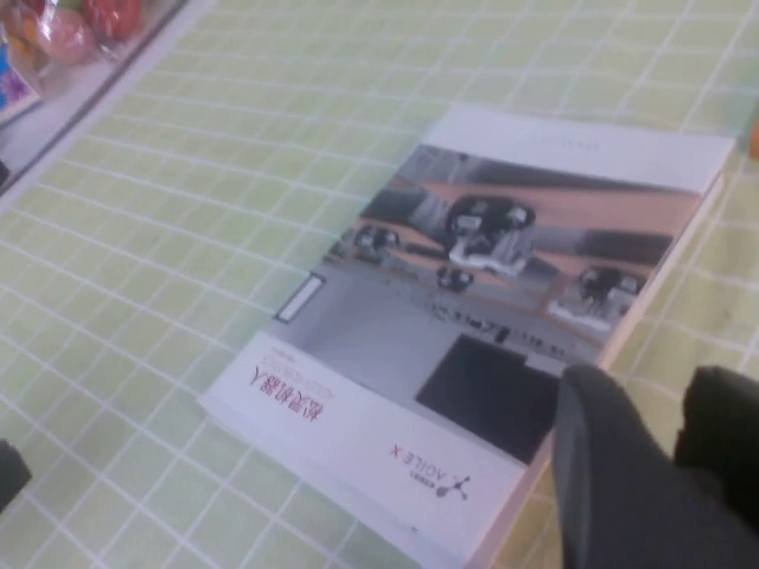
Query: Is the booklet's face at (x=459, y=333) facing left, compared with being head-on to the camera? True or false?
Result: true
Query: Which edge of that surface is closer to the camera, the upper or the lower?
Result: the lower edge
